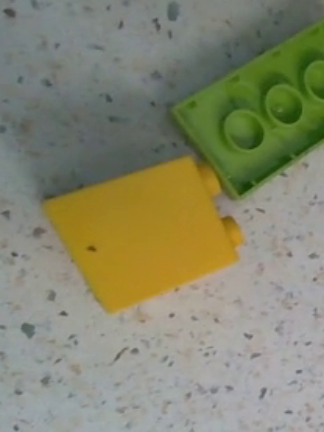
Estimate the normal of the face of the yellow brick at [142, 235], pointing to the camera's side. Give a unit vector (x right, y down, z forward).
(0.15, -0.01, -0.99)
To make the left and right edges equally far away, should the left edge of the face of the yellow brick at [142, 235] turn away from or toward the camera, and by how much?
Turn it away from the camera by 7°.
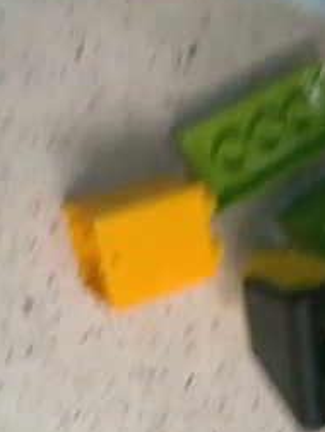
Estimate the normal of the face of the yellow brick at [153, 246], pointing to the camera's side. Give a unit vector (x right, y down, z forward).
(0.40, 0.18, -0.90)
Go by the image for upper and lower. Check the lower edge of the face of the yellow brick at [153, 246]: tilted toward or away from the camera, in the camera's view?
Away.
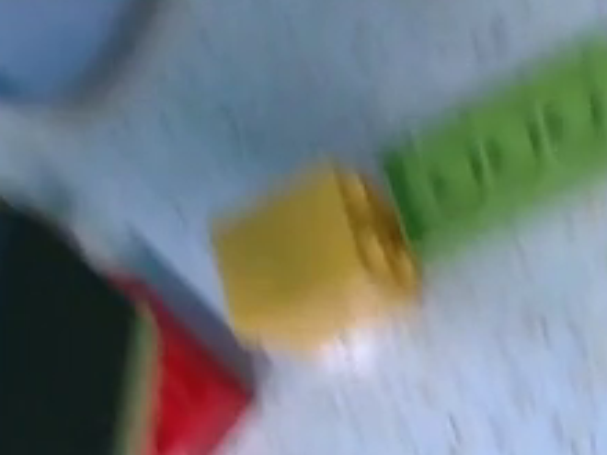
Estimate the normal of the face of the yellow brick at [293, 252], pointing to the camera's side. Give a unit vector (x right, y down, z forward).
(-0.53, -0.24, -0.81)
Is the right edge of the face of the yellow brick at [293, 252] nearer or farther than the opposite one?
Nearer.
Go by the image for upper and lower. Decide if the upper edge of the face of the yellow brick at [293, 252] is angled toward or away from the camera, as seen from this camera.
Away.
